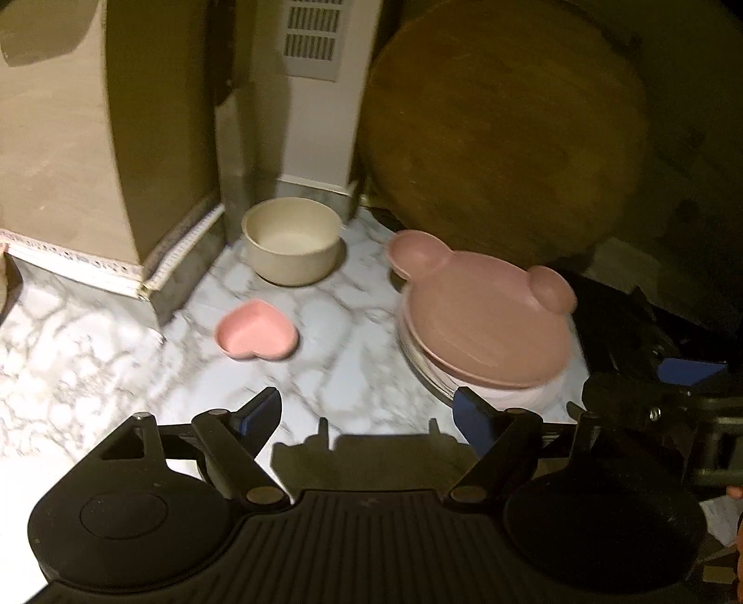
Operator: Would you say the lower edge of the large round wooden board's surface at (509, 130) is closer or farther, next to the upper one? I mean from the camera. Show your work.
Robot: Normal (right, down, forward): [-0.16, 0.71, -0.68]
Result: Farther
